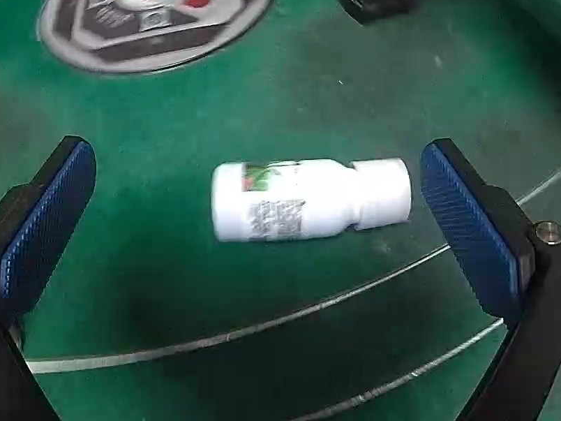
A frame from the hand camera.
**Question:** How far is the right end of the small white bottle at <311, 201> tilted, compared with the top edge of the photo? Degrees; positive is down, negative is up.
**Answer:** -5

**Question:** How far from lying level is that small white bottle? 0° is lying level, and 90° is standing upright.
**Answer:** 3 degrees.

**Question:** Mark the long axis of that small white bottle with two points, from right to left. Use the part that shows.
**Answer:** <412, 189> and <211, 206>

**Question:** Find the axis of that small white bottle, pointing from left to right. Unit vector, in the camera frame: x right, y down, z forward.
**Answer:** [1.00, -0.06, 0.05]

